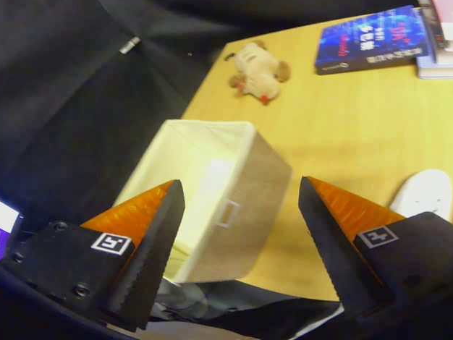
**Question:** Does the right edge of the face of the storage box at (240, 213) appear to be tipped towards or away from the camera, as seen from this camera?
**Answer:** away from the camera

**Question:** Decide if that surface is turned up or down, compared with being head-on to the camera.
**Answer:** down

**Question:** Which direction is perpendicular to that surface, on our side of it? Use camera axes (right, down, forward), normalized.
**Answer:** (0.78, 0.18, -0.59)

